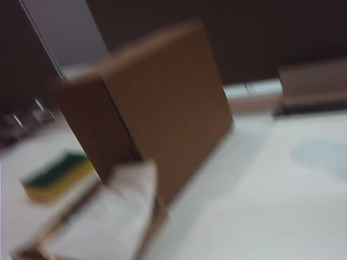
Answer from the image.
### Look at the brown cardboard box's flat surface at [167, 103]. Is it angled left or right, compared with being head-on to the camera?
Right

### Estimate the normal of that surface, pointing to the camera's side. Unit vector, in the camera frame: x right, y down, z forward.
[0.78, -0.09, -0.62]

